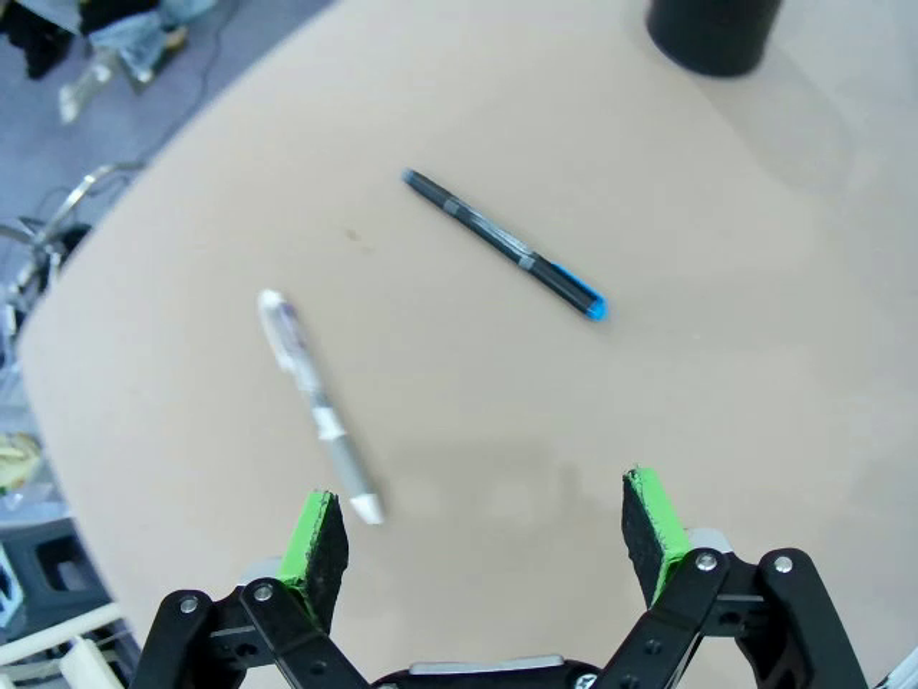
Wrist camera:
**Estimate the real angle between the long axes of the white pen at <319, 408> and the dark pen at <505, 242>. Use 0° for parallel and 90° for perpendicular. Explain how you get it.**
Ends: upper <265, 289>; lower <379, 523>
Axis, lower to upper (right, down, forward): (-0.49, -0.83, 0.25)
Other ends: right <604, 315>; left <403, 172>
Other axis, left to right: (0.76, 0.61, -0.23)
Result: 20 deg.

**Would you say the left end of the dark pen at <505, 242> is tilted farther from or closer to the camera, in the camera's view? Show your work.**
Ends: left <403, 172>; right <604, 315>
Axis, right to left (right, down, forward): (-0.76, -0.61, 0.23)
Result: Farther.

